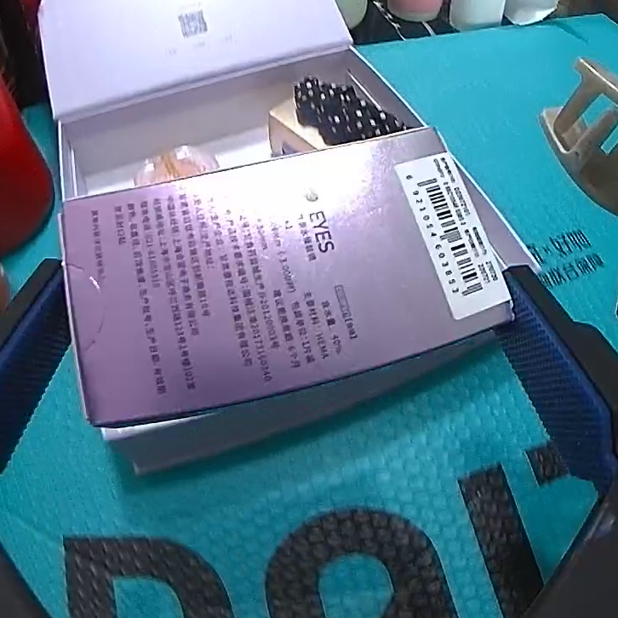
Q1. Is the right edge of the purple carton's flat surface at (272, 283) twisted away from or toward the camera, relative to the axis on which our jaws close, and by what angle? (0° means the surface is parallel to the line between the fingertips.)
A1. away from the camera by 1°

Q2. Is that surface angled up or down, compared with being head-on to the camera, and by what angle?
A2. up by 12°

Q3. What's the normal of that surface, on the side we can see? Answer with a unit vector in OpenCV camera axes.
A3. (0.09, -0.17, -0.98)

